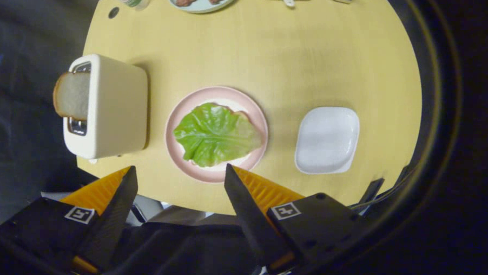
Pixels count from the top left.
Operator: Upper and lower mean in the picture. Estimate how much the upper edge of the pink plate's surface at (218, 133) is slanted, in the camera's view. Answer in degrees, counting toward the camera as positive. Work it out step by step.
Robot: Normal (right, down, forward): (-0.07, 0.15, -0.99)
Result: 7
